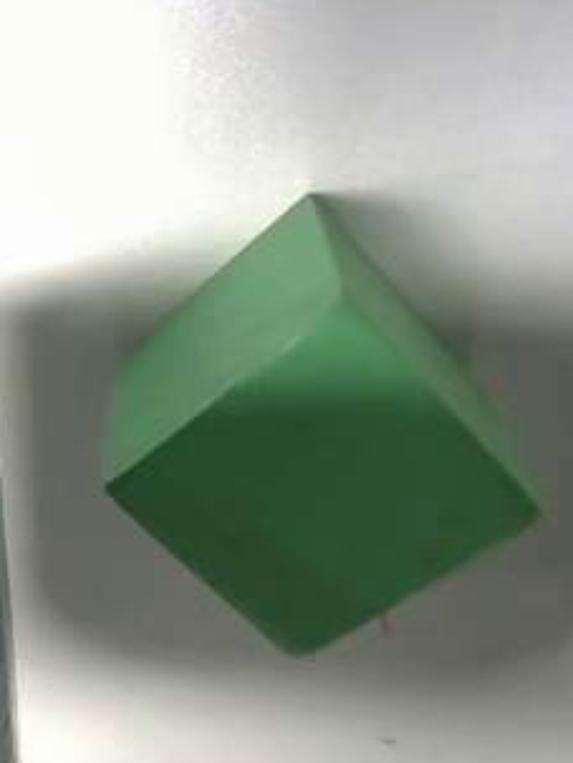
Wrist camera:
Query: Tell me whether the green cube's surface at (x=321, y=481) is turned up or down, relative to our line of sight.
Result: Down.
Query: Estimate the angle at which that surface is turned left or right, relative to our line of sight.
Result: Right by 7 degrees.
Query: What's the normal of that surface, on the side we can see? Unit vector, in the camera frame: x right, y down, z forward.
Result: (0.08, 0.40, -0.91)
